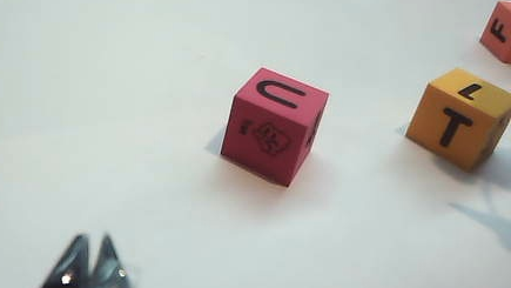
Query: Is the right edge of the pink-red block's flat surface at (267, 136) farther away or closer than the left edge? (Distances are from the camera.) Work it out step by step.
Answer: Normal (right, down, forward): [-0.37, 0.51, -0.78]
Result: Closer.
